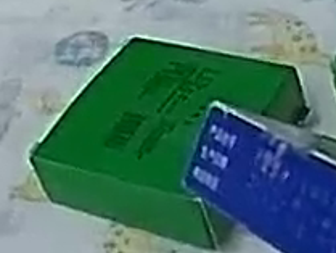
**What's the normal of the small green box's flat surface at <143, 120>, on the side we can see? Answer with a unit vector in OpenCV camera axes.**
[-0.21, -0.74, -0.64]

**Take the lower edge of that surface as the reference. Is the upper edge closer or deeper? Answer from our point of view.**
deeper

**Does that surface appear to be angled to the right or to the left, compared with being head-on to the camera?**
to the left

